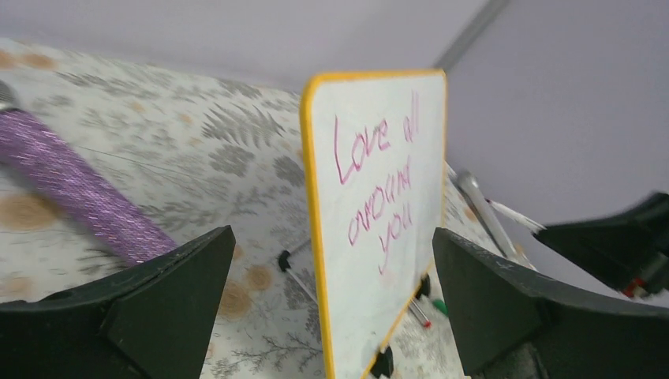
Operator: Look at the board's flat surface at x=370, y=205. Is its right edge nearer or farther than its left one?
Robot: farther
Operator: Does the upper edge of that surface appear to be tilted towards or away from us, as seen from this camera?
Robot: towards
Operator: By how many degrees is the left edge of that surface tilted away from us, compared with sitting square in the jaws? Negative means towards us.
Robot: -59
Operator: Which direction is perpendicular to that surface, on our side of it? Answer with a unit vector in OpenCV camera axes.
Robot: [0.86, 0.10, -0.51]
